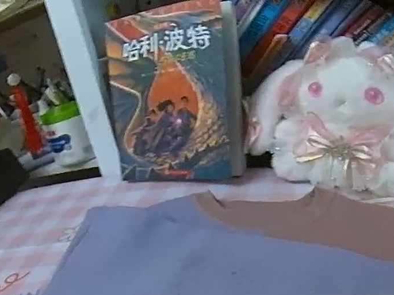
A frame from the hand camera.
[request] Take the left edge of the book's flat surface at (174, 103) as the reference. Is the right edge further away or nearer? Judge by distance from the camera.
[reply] Nearer.
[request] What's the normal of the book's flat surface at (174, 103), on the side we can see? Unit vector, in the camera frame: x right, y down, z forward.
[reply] x=-0.53, y=0.12, z=-0.84
